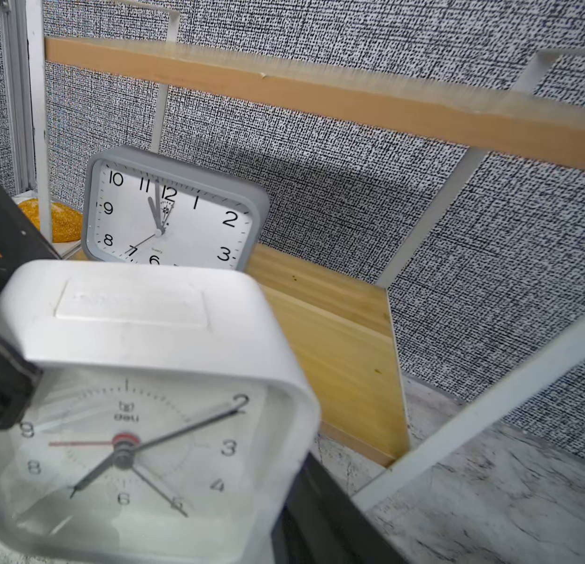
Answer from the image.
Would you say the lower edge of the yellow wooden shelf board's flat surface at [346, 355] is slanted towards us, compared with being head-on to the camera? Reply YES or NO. YES
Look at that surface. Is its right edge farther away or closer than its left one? Farther away.
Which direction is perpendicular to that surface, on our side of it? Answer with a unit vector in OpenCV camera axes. [0.36, -0.78, -0.52]
